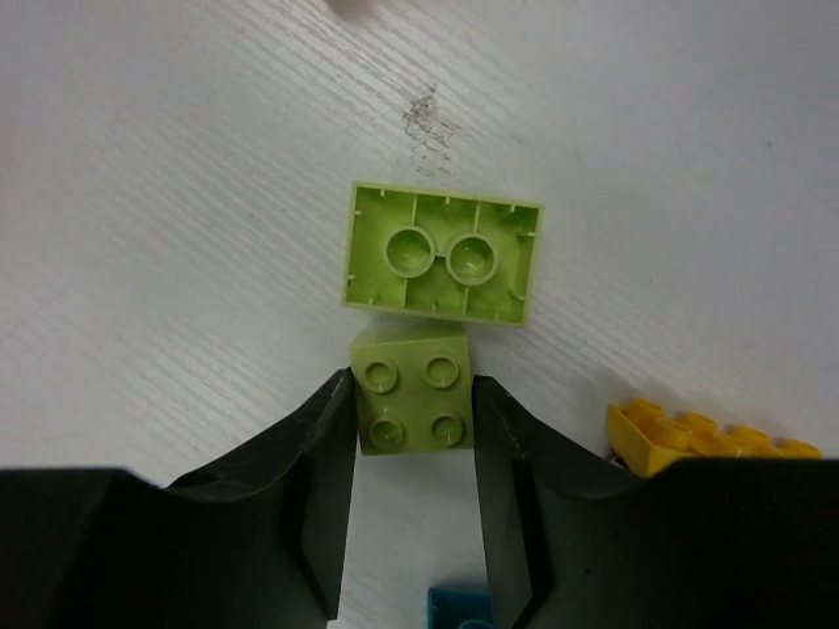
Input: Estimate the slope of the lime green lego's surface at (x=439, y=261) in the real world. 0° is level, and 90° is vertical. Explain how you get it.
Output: Normal (right, down, forward): [0.01, 0.13, -0.99]
Up: [-0.01, 0.17, -0.99]
Result: 3 degrees.
